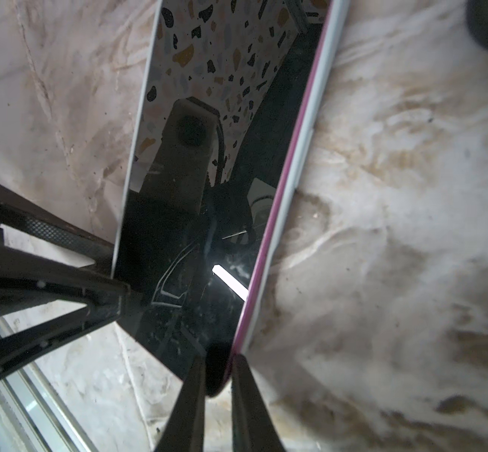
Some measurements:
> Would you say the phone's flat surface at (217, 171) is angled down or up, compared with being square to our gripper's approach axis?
Up.
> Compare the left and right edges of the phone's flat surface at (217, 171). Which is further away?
The left edge.
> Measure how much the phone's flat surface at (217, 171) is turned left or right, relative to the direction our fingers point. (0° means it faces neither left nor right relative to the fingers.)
28 degrees left.
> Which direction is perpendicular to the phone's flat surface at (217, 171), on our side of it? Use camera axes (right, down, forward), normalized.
[-0.34, 0.04, -0.94]
